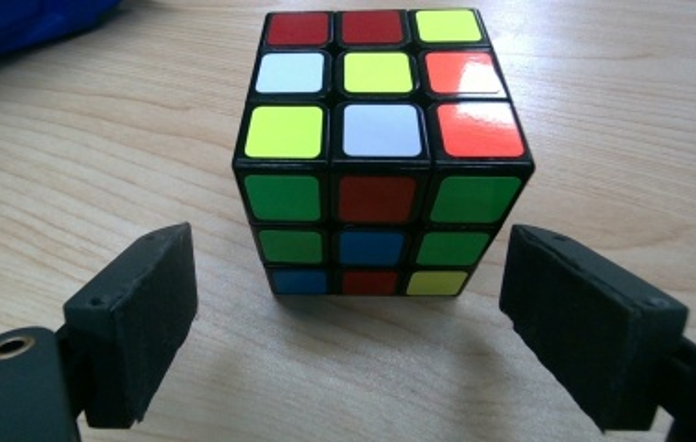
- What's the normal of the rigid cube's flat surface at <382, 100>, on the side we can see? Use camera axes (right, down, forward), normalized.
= x=0.03, y=-0.55, z=-0.83
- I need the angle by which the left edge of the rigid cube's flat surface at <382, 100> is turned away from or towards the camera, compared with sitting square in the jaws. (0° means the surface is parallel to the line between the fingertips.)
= 3° away from the camera.
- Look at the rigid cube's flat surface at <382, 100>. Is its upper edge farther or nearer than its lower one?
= Farther.
